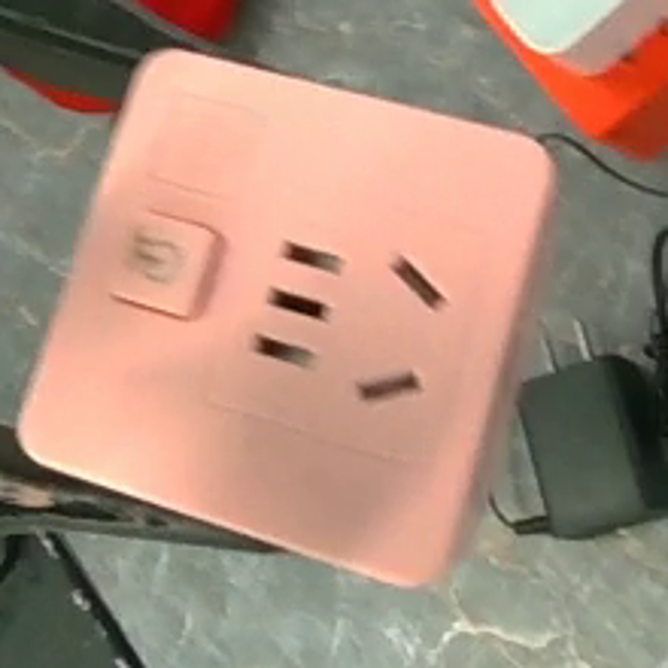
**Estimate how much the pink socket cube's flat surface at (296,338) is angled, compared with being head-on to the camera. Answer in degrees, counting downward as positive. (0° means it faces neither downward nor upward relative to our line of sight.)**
-5

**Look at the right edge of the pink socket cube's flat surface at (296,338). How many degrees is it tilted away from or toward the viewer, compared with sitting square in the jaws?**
toward by 10 degrees

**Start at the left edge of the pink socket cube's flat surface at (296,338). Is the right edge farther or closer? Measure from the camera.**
closer

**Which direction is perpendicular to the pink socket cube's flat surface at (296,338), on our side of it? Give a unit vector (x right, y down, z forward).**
[-0.16, -0.10, -0.98]

